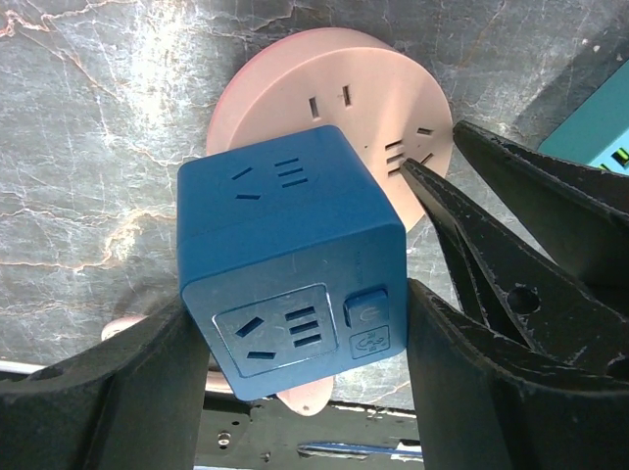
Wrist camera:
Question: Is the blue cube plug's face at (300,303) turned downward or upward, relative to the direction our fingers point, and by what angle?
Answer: 17 degrees upward.

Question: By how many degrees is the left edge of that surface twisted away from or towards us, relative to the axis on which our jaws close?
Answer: 12 degrees towards us.

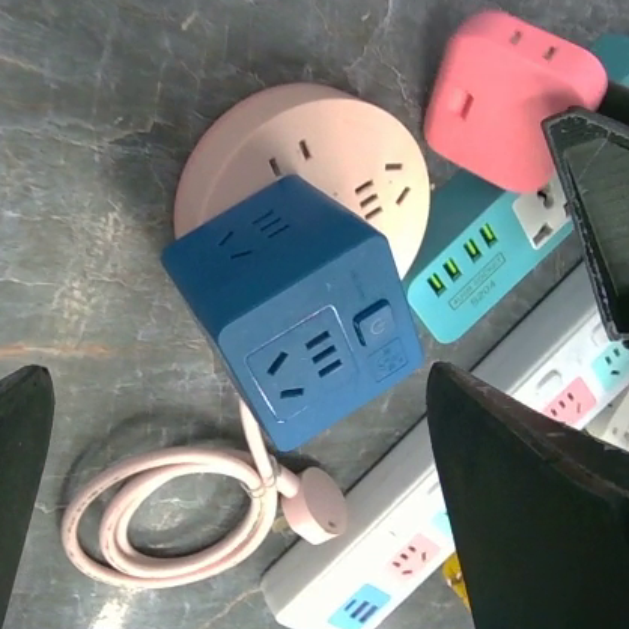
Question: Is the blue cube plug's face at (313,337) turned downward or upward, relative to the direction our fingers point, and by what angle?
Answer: 23 degrees upward.

